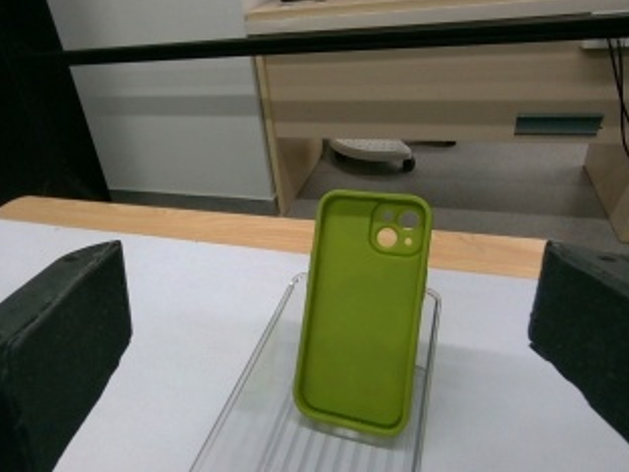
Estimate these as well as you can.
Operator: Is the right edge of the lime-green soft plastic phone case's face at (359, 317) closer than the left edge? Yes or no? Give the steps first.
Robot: Normal (right, down, forward): [-0.26, -0.11, -0.96]
Result: Yes.
